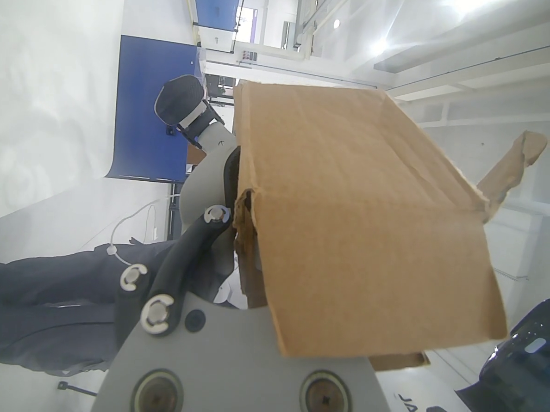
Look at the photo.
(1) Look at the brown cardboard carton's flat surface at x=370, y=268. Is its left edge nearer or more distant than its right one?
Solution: nearer
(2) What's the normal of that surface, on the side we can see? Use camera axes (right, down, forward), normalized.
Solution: (0.18, -0.25, -0.95)
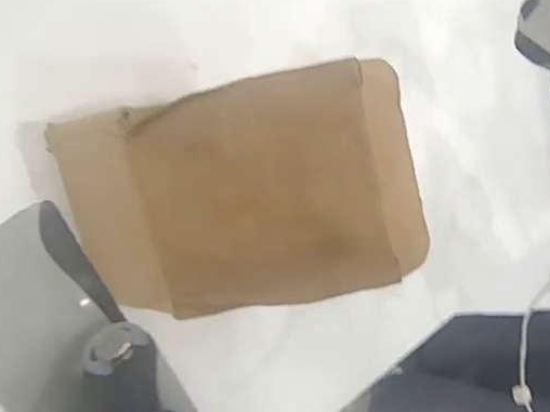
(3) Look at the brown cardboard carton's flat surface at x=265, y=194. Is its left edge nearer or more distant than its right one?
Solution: more distant
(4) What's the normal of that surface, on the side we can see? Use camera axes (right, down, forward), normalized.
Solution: (-0.16, 0.24, -0.96)
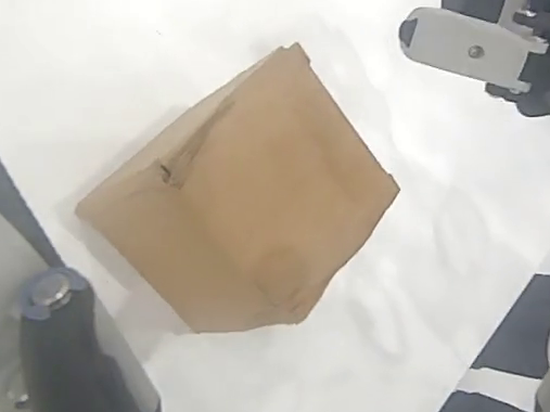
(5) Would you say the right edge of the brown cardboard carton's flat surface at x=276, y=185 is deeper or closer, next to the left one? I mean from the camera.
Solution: deeper
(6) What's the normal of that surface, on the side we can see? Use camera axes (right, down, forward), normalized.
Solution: (0.57, -0.10, -0.82)
